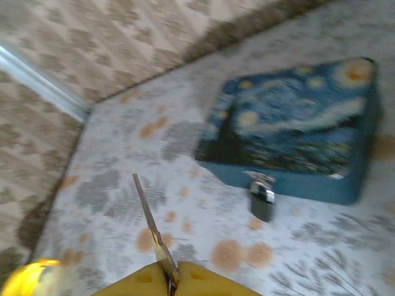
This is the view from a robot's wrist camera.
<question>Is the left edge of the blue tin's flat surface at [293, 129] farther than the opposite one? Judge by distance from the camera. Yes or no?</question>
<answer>Yes</answer>
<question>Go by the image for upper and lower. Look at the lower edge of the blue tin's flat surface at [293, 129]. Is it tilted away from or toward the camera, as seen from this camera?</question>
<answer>Toward the camera</answer>
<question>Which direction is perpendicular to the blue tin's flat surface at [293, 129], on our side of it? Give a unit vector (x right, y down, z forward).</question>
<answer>x=-0.55, y=-0.49, z=-0.68</answer>
